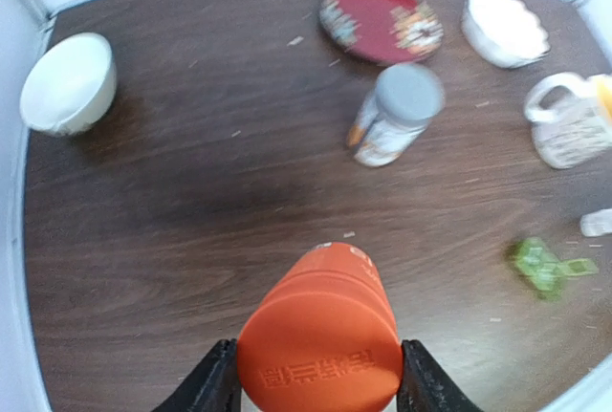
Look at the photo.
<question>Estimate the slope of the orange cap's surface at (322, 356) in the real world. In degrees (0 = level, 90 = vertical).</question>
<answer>18°</answer>
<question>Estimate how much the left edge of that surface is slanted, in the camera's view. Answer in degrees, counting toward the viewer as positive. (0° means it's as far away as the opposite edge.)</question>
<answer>-7</answer>
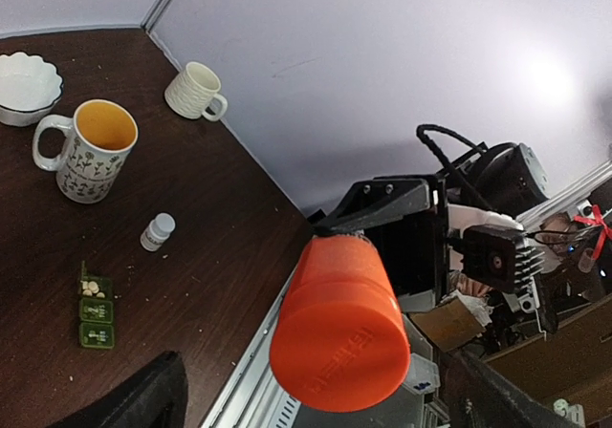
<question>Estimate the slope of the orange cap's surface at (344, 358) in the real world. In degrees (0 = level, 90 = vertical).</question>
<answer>72°</answer>
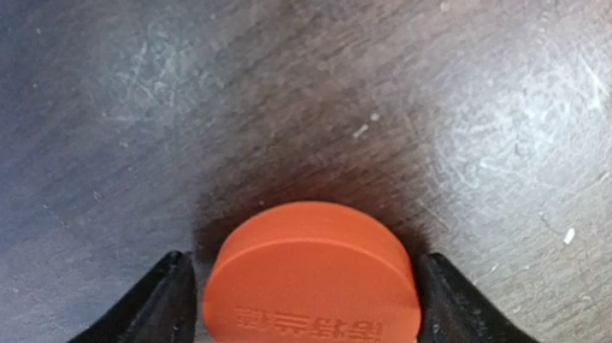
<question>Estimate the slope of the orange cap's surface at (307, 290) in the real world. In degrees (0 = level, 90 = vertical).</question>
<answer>8°</answer>
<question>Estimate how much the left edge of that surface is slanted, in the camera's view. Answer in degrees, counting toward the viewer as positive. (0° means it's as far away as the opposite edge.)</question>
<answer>-2</answer>
